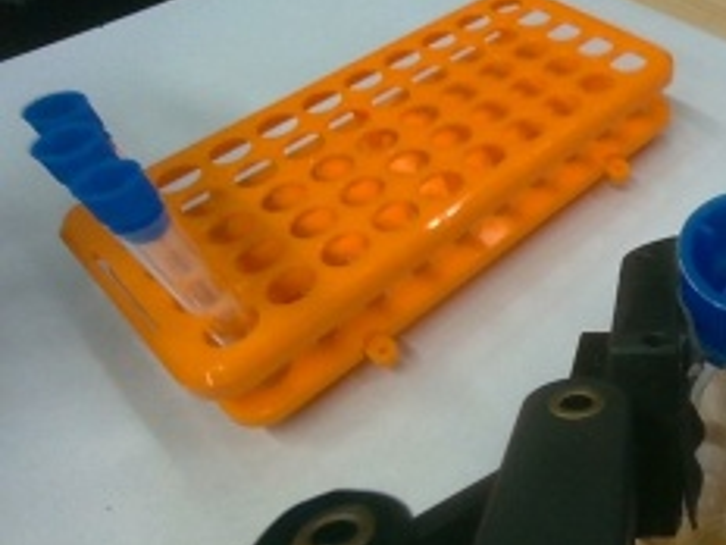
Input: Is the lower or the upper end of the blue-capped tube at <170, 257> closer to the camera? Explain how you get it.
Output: Ends: lower <240, 338>; upper <91, 167>
Axis, upper to lower (right, down, forward): [0.27, 0.58, 0.77]
Result: the upper end
